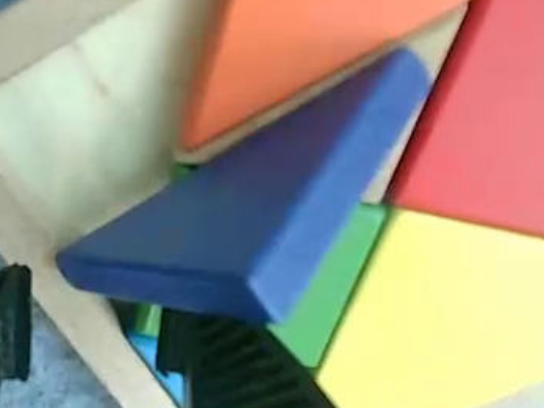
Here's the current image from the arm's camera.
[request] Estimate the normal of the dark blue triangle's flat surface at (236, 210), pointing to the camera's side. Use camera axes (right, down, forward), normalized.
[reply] x=-0.50, y=-0.72, z=-0.48
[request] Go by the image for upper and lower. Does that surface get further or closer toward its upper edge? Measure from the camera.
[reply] further
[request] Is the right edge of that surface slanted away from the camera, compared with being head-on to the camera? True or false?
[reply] false
